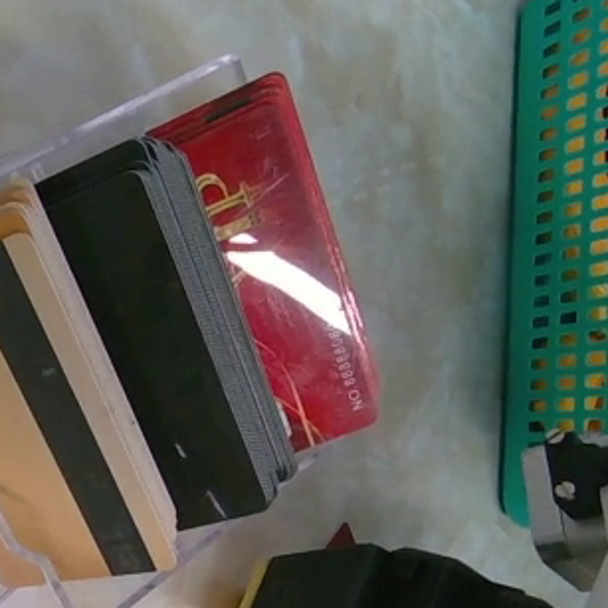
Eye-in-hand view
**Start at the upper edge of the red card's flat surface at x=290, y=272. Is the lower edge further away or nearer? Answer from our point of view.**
further away

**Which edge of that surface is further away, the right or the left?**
the right edge

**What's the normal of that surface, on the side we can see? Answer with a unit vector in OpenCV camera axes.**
x=0.24, y=0.20, z=-0.95

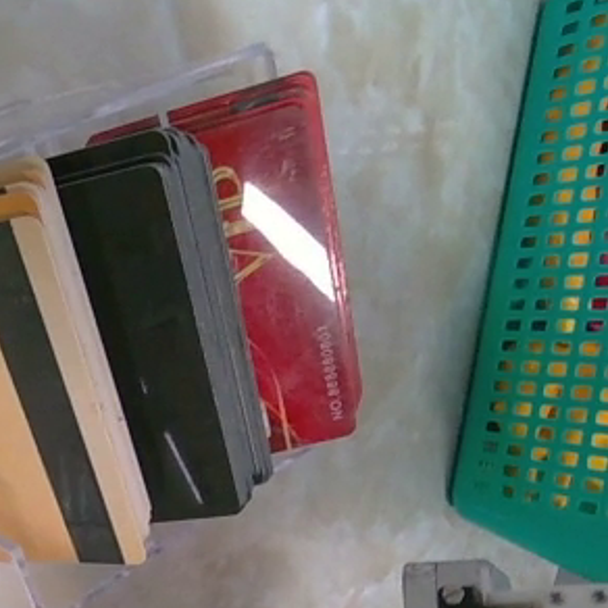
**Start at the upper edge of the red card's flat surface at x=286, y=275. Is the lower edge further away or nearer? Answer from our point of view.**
further away

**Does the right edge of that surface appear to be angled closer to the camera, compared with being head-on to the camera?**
no

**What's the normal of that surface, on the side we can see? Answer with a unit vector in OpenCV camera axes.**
x=0.23, y=0.30, z=-0.93

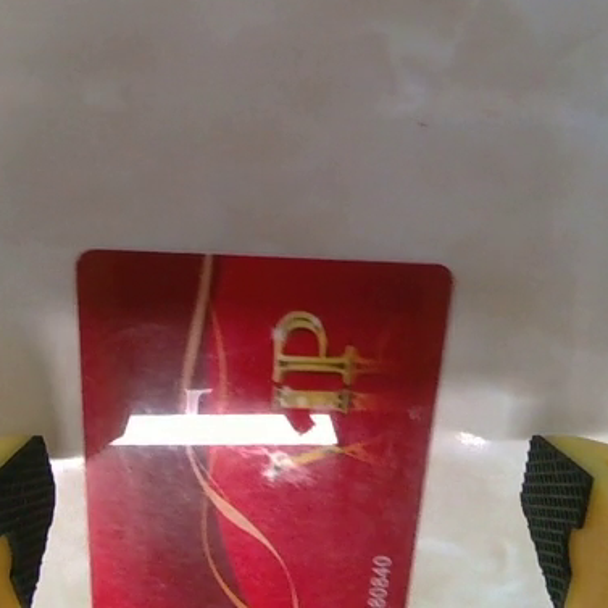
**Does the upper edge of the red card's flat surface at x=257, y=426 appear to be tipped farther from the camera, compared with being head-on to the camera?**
no

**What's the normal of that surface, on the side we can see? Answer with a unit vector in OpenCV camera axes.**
x=0.06, y=0.40, z=-0.92

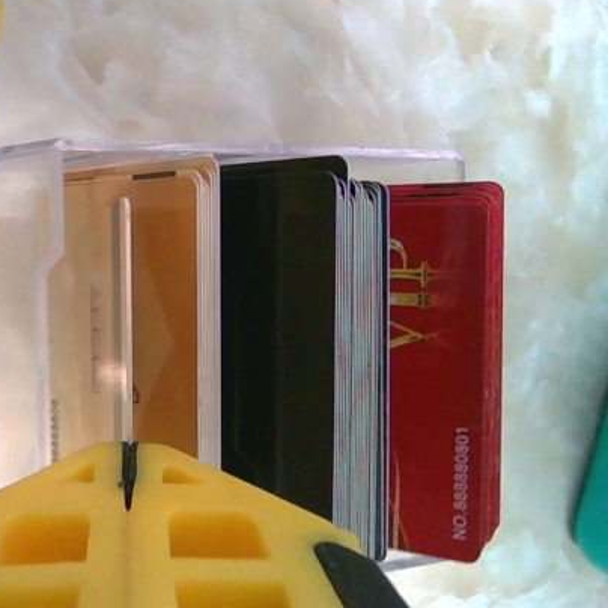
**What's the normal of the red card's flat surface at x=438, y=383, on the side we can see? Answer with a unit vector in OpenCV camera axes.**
x=-0.07, y=0.12, z=-0.99

